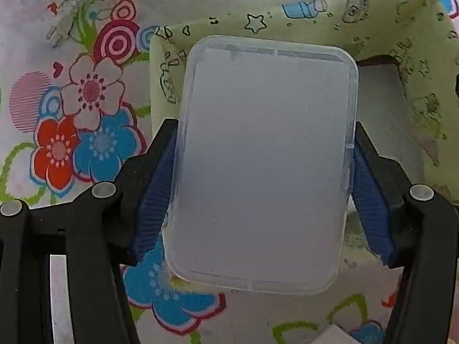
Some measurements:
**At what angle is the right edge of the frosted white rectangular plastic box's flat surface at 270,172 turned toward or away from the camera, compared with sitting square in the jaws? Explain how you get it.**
Normal (right, down, forward): [-0.06, 0.10, -0.99]
Line between the fingertips: [1.00, 0.02, -0.07]
Result: 1 deg away

